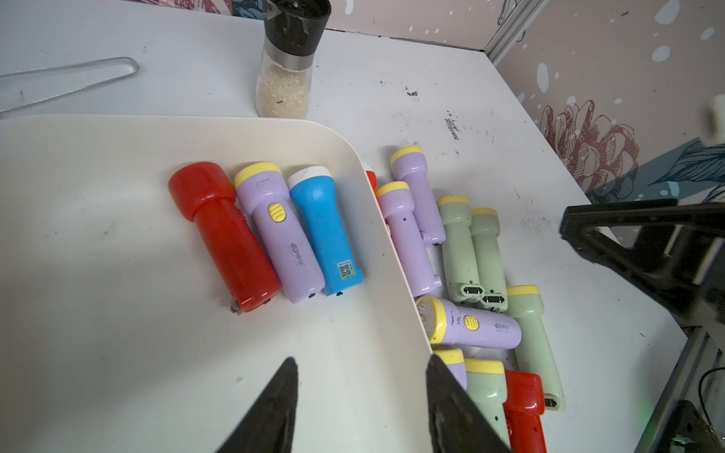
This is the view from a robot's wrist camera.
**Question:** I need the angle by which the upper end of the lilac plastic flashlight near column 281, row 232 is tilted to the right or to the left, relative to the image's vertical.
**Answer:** 24 deg left

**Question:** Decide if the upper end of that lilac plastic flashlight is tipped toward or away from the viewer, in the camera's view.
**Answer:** Away

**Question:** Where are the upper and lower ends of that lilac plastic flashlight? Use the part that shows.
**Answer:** column 252, row 165 and column 310, row 297

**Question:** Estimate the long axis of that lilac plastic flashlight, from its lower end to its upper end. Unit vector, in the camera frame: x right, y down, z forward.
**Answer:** x=-0.47, y=-0.87, z=0.16

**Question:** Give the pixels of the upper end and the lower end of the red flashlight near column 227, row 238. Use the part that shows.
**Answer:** column 186, row 166 and column 265, row 302

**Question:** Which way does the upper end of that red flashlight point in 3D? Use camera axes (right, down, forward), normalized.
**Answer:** x=-0.56, y=-0.82, z=0.07

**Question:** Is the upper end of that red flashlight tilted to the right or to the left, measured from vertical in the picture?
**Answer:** Left

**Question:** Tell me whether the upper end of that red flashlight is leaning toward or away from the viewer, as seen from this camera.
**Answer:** Away

